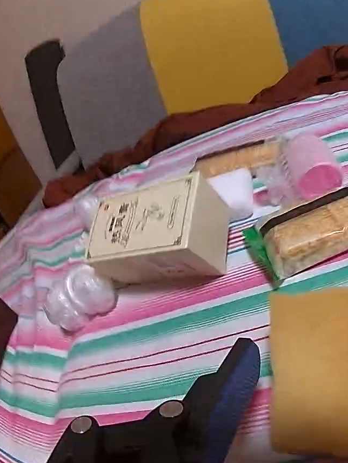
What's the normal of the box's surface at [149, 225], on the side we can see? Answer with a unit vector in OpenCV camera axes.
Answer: x=-0.57, y=-0.43, z=-0.71
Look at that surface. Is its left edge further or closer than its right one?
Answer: Further
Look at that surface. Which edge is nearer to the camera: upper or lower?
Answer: Lower
